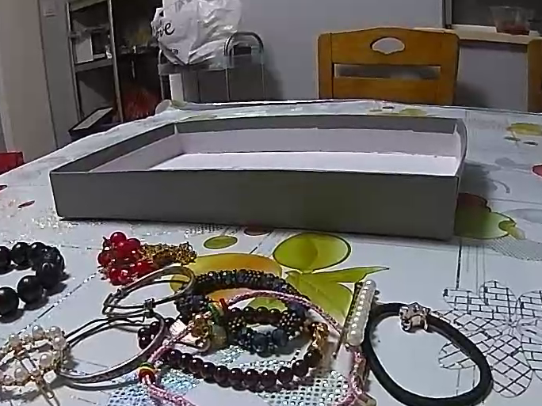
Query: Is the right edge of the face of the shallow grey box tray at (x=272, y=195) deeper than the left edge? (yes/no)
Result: no
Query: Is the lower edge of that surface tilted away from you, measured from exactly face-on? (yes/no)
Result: yes
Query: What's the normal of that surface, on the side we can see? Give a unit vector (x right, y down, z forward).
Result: (-0.36, 0.38, -0.85)
